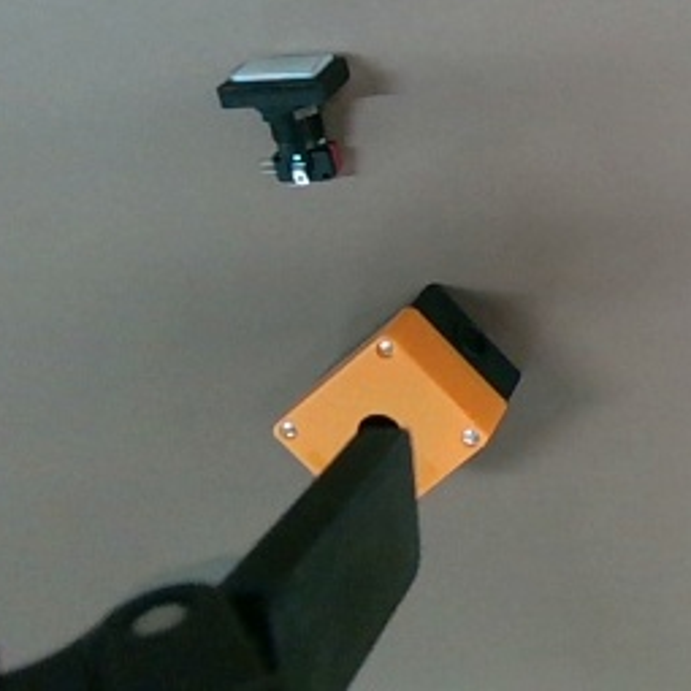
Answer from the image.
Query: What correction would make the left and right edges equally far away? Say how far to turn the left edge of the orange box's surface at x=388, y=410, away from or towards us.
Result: turn it towards us by 20 degrees
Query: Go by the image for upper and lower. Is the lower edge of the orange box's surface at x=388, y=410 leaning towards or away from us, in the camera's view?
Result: away
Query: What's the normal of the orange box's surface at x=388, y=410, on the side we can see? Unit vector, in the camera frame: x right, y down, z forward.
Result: x=-0.35, y=0.36, z=-0.86
